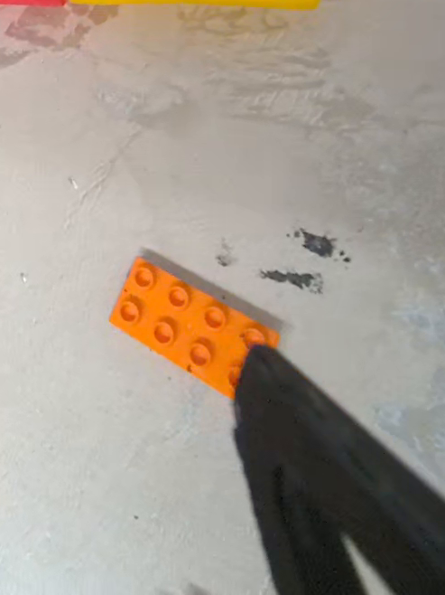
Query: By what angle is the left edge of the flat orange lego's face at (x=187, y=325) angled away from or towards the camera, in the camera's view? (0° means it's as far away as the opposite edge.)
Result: Away from the camera by 5°.
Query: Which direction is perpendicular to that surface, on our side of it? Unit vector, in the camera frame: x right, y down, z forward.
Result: x=-0.05, y=-0.10, z=-0.99
